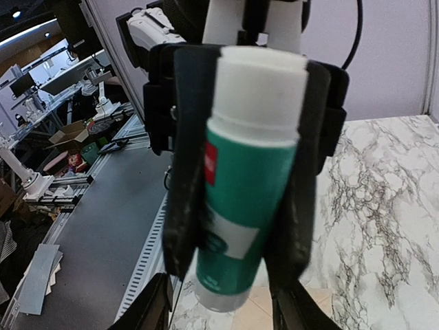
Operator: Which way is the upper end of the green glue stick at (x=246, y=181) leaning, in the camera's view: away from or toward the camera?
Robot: toward the camera
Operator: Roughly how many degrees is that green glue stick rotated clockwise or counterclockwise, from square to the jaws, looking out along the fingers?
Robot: clockwise by 9 degrees
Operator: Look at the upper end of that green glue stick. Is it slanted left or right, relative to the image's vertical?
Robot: right
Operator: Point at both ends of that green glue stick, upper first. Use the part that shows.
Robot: (x=271, y=49) and (x=213, y=310)
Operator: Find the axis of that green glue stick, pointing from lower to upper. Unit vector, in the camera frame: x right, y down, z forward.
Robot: x=0.15, y=-0.91, z=-0.39
